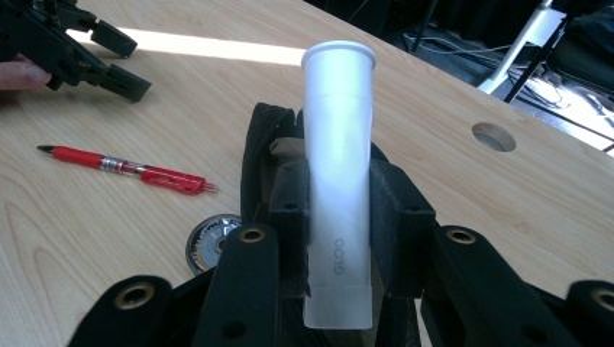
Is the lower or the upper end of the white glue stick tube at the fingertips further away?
Upper
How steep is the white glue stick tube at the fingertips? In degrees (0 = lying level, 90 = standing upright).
31 degrees
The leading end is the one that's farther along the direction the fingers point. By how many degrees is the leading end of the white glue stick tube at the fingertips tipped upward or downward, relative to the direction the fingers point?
Up by 62 degrees
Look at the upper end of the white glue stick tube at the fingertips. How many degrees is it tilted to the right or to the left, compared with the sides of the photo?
0 degrees
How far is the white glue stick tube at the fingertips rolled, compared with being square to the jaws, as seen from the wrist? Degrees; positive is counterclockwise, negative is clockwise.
-1
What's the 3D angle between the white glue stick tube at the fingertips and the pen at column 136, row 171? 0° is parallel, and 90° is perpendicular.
78 degrees
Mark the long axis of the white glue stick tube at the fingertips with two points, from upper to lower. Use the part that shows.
column 339, row 40 and column 339, row 330
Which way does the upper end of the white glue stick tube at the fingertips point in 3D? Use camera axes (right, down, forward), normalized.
x=0.02, y=-0.99, z=0.17
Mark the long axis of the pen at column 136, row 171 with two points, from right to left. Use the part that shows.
column 215, row 189 and column 38, row 147
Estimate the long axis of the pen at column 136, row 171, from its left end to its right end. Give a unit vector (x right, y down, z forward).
x=0.97, y=0.23, z=-0.02
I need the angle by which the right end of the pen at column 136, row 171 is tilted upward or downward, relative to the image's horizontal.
Down by 14 degrees
